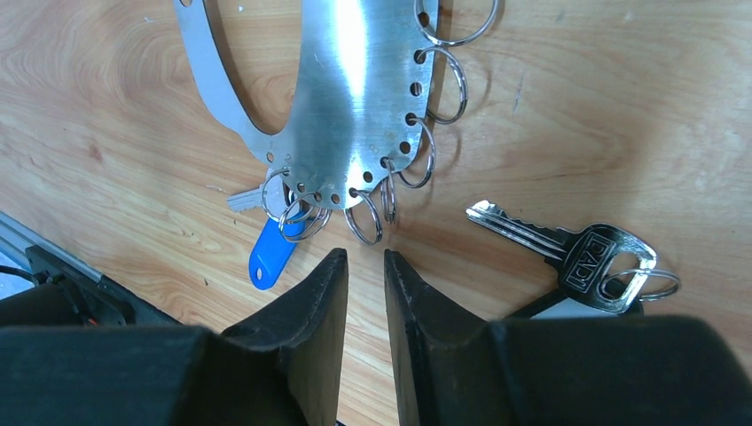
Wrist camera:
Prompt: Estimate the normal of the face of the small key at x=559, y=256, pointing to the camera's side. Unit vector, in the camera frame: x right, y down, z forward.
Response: x=-0.55, y=0.17, z=-0.82

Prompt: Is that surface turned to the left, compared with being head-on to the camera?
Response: yes

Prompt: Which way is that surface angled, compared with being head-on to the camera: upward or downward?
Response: down

